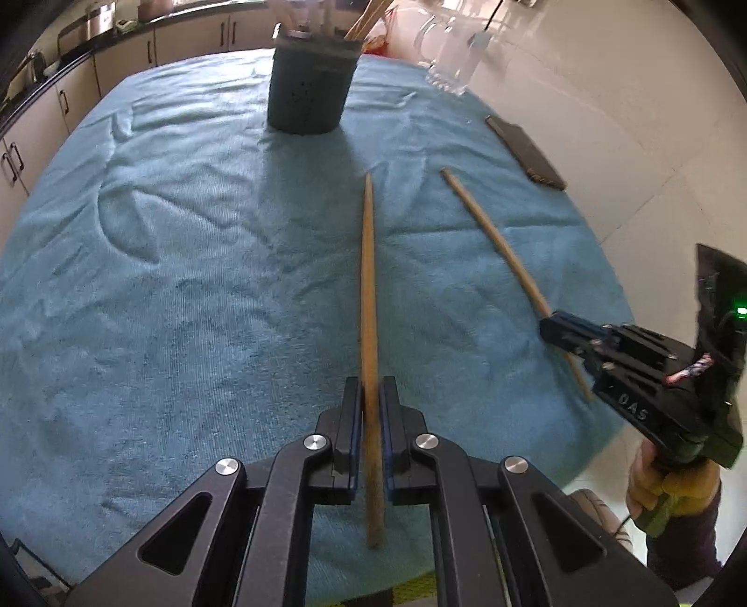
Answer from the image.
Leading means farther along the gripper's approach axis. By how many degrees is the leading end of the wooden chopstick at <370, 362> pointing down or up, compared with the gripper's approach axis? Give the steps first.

Ends: upper <366, 173>; lower <374, 547>
Axis, lower to upper (right, down, forward): (-0.03, -0.85, 0.53)
Fingers: (-0.02, -0.24, 0.97)
Result: Up by 44°.

